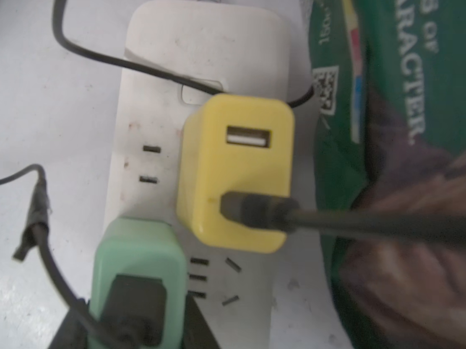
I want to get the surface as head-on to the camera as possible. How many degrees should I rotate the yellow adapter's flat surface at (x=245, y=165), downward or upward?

turn it downward by 5°

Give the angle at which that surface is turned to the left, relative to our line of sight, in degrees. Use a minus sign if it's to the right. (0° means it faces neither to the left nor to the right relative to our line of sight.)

-11

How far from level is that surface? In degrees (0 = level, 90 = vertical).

7°

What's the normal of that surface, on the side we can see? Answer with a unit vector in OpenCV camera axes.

[0.15, -0.06, -0.99]

